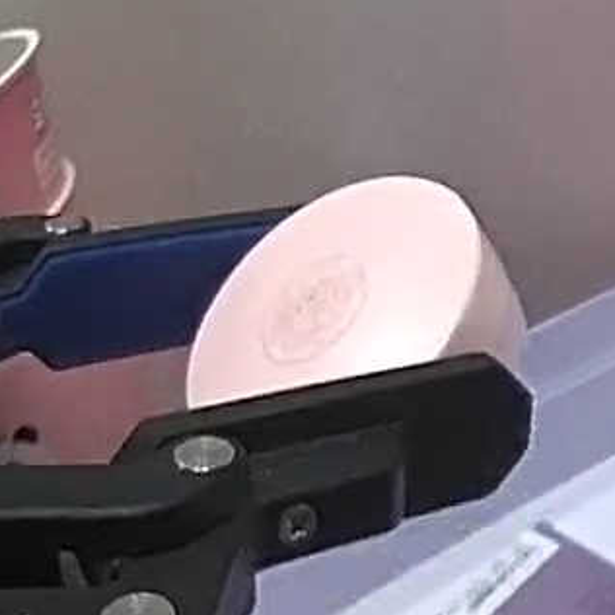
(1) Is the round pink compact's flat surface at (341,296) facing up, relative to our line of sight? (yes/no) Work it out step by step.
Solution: Normal (right, down, forward): x=-0.51, y=-0.60, z=-0.61
Result: Yes.
